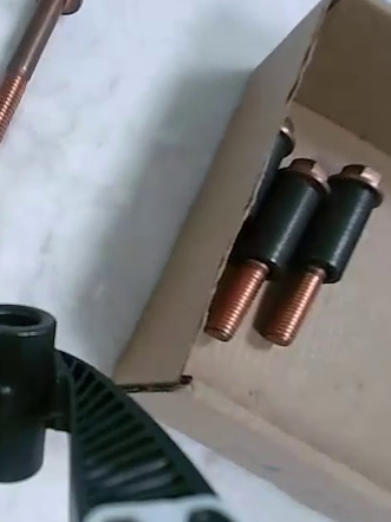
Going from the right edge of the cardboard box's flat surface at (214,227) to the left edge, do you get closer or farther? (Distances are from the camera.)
farther

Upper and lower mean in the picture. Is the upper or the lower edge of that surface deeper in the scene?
the upper edge

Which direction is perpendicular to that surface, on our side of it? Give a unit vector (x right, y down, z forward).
[-0.82, -0.48, -0.31]

